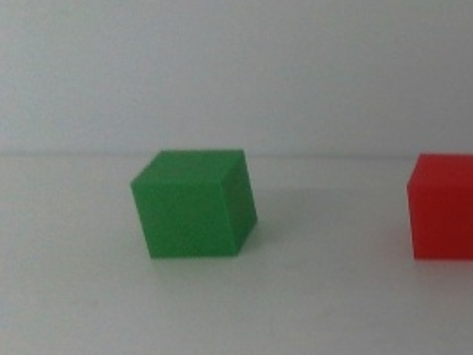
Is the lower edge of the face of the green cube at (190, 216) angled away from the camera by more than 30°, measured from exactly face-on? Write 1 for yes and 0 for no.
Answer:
0
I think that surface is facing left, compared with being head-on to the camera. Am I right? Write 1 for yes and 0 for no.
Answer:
1
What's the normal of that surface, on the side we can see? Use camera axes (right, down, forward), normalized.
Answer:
[-0.29, 0.17, -0.94]
